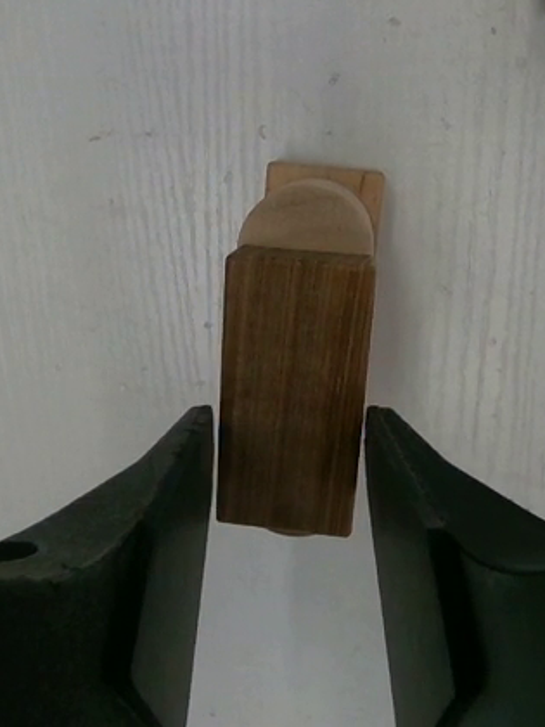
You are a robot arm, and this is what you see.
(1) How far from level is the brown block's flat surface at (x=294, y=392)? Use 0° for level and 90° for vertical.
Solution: 3°
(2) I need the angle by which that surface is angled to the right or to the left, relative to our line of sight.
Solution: 5° left
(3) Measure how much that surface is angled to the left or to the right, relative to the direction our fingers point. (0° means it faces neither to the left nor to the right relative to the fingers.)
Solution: 6° left
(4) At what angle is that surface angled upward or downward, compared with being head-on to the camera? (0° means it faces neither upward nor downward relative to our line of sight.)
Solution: 17° down
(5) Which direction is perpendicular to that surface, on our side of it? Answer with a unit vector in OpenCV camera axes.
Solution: [-0.12, 0.25, -0.96]
